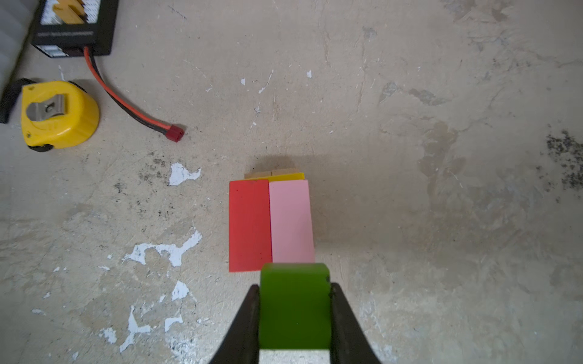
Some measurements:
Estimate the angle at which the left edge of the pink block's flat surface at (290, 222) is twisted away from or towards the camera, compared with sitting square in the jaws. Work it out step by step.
Normal (right, down, forward): [0.02, -0.21, -0.98]
Line between the fingertips: [1.00, 0.00, 0.01]
Result: 0 degrees

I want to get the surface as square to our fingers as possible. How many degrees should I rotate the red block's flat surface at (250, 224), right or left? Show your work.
Normal (right, down, forward): [-0.03, -0.21, -0.98]
Fingers: [-0.01, -0.46, 0.89]
Result: Turn it 3 degrees right

